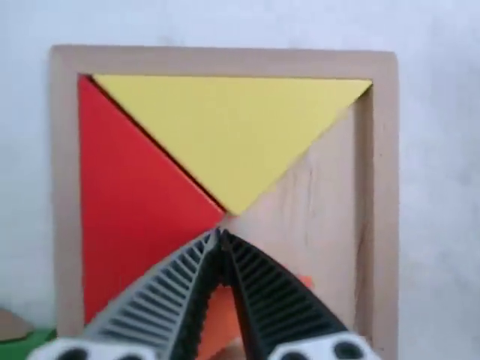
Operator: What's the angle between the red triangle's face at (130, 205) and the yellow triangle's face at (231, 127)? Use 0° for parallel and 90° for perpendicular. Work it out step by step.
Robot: Normal (right, down, forward): [0.01, 0.04, -1.00]
Other normal: [0.05, -0.01, -1.00]
Result: 4°.
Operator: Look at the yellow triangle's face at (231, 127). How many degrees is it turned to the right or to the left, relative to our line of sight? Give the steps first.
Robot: Normal (right, down, forward): [0.05, -0.01, -1.00]
Result: 2° right.
